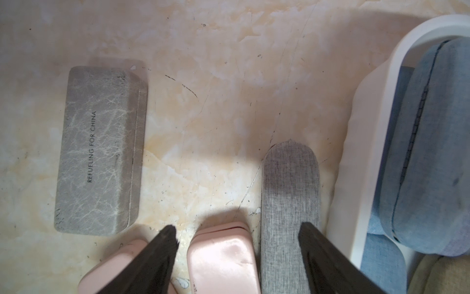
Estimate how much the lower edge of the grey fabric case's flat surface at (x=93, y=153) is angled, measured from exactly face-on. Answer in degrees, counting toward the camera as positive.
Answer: 2
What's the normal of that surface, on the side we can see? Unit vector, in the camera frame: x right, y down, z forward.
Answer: x=-0.03, y=-0.06, z=-1.00
